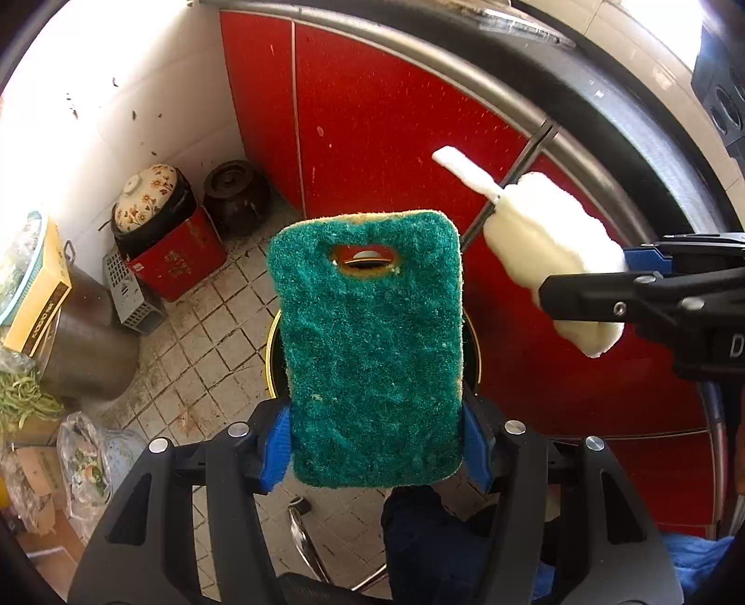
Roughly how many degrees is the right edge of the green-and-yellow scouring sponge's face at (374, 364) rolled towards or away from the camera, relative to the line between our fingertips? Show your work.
Normal (right, down, forward): (-0.03, 0.03, -1.00)
Line between the fingertips: (1.00, 0.01, 0.01)
Result: towards by 2 degrees
